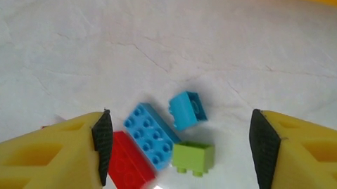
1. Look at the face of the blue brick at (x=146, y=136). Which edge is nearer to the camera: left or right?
right
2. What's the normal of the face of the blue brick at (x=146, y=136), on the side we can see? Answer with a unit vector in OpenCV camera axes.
[-0.43, -0.06, -0.90]
